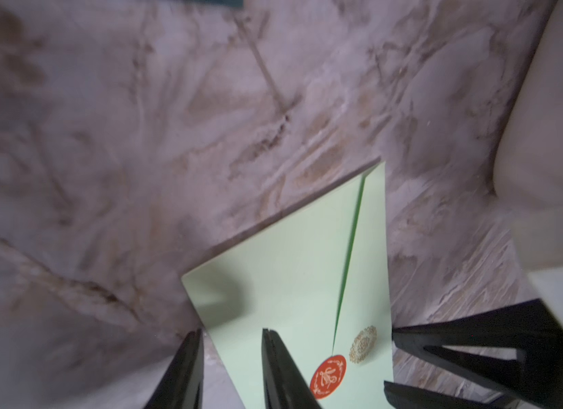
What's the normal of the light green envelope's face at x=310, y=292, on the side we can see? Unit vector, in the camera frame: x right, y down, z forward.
[0.56, 0.23, -0.79]
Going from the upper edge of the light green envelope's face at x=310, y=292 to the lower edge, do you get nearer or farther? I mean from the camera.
farther
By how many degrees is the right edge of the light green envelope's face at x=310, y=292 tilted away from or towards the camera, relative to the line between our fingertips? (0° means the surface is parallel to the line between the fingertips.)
away by 23°
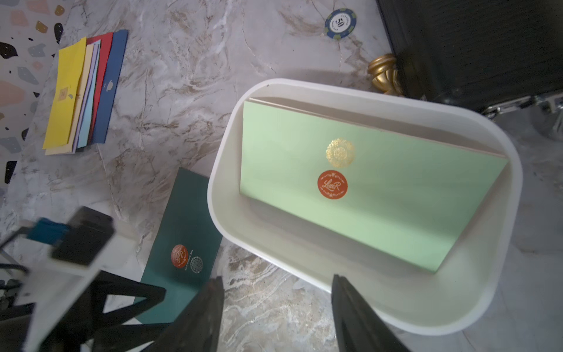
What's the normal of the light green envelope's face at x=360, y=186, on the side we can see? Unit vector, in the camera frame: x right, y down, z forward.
[-0.43, 0.33, -0.84]
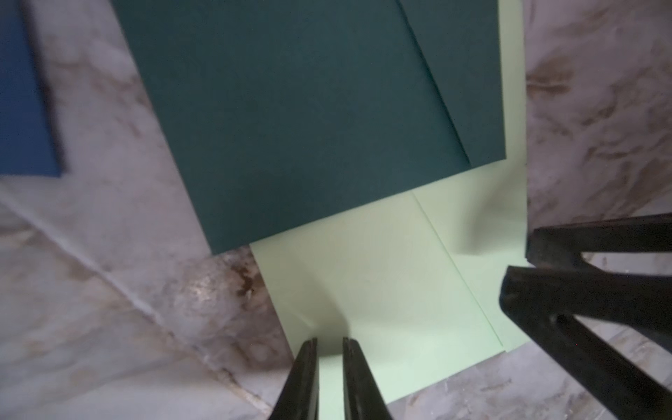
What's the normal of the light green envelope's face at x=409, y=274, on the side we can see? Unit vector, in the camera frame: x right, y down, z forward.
[0.19, 0.21, -0.96]
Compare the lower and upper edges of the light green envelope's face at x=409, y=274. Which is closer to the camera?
upper
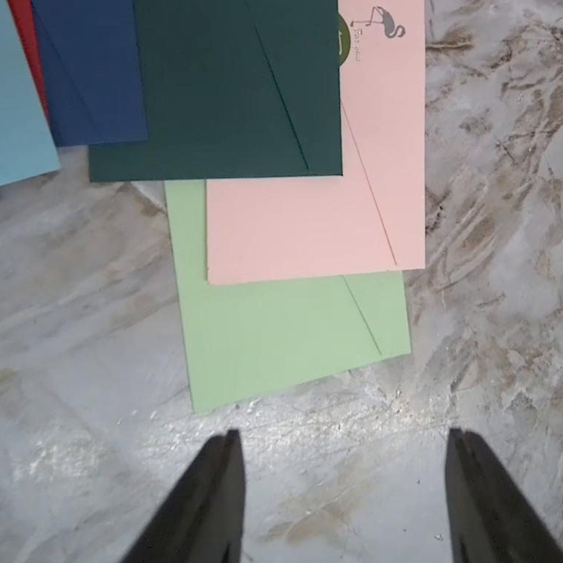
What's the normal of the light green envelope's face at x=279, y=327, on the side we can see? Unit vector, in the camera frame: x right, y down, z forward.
[0.21, 0.19, -0.96]
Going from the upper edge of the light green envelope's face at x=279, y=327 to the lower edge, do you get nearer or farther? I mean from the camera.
farther
